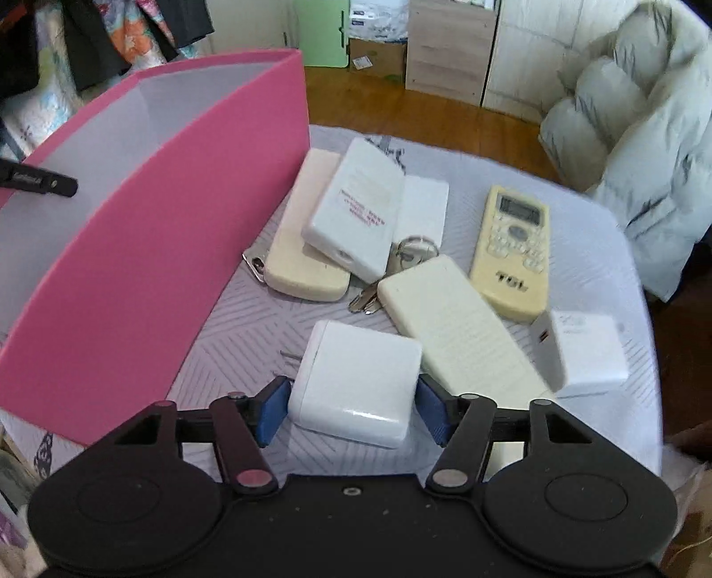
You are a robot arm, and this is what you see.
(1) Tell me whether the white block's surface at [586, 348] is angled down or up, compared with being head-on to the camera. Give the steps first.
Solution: Normal (right, down, forward): x=0.03, y=-0.56, z=-0.83
Result: Up.
